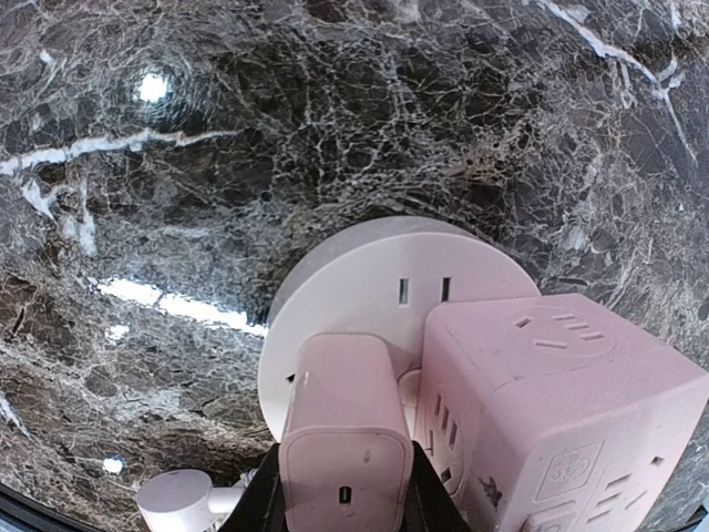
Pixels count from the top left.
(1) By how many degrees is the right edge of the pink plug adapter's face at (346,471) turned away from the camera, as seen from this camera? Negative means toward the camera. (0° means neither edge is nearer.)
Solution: 1
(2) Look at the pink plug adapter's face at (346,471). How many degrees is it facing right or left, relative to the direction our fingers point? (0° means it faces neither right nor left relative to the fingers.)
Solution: 1 degree right
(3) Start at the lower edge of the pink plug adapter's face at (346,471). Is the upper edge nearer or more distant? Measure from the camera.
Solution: nearer
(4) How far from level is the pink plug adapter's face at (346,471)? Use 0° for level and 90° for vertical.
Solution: 5 degrees
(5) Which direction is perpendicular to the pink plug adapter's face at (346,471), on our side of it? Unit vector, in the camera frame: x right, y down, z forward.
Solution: x=0.03, y=0.25, z=-0.97
